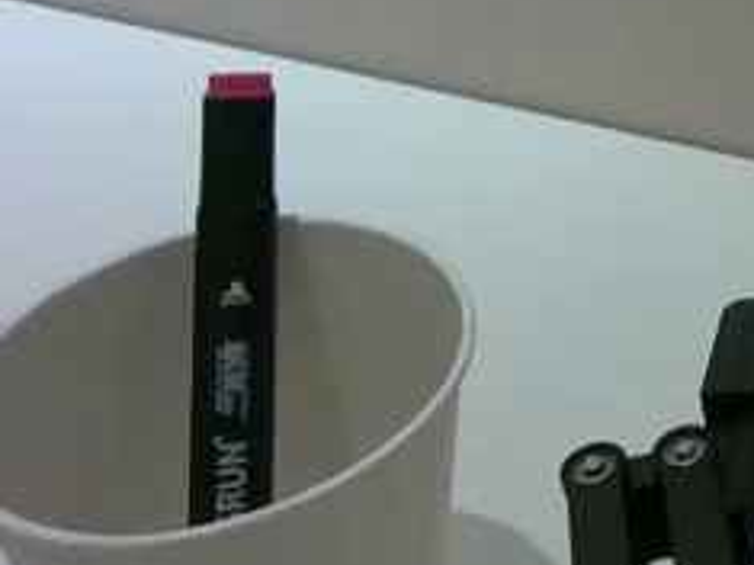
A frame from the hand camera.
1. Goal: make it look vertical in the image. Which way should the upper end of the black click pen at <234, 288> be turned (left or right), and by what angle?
Turn it 1 deg left
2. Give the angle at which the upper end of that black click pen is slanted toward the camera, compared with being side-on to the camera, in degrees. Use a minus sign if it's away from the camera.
6
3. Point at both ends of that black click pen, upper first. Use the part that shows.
<238, 74> and <230, 517>
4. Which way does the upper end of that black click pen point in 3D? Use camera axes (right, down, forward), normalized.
x=-0.05, y=-0.99, z=-0.11
